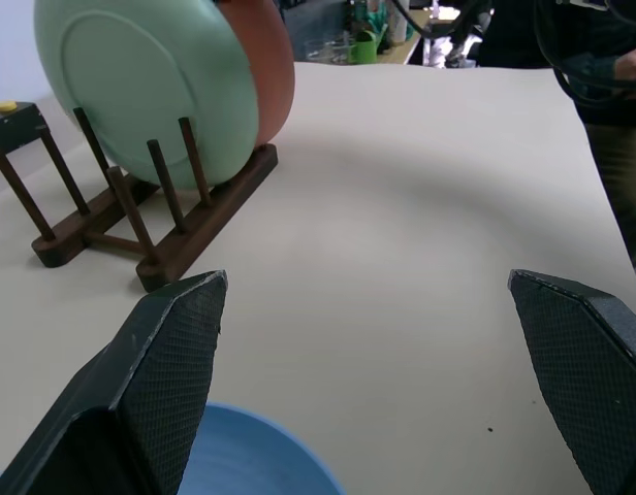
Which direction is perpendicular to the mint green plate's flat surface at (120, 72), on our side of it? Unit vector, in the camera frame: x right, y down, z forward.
x=-0.33, y=0.63, z=-0.70
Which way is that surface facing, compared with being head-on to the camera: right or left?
left
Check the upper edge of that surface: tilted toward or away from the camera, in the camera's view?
toward
